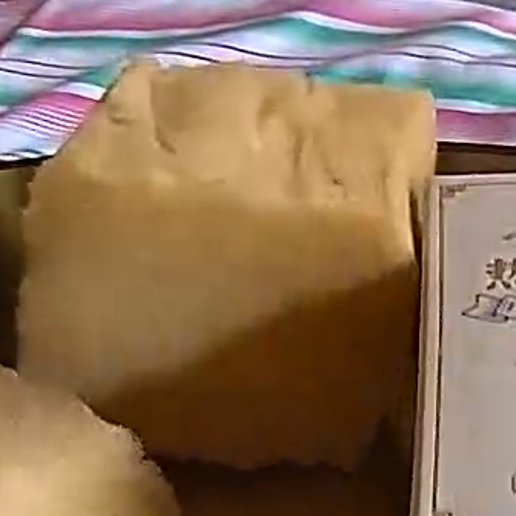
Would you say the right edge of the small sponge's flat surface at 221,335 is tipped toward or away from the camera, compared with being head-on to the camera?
Toward.
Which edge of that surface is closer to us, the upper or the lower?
Upper.
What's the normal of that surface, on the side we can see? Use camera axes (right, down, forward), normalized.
x=-0.14, y=0.53, z=-0.84
